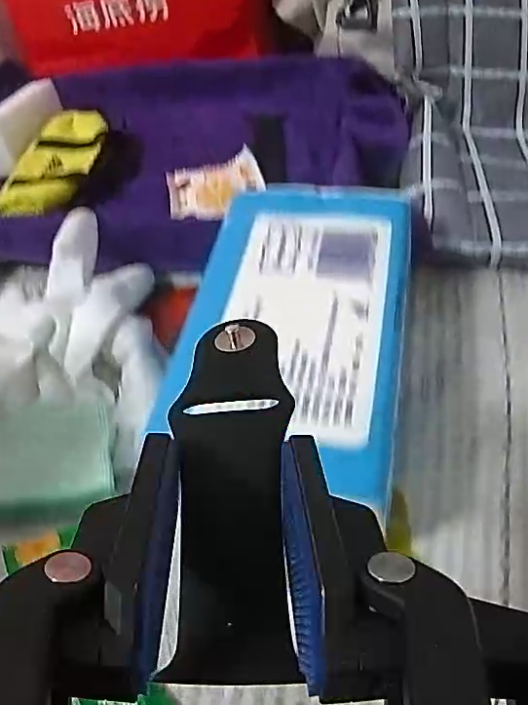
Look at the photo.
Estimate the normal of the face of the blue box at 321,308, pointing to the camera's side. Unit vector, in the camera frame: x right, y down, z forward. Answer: x=-0.14, y=-0.59, z=-0.79
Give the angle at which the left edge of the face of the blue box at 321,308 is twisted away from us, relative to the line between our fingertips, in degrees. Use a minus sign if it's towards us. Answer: 11
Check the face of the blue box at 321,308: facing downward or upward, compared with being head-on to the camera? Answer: Up.
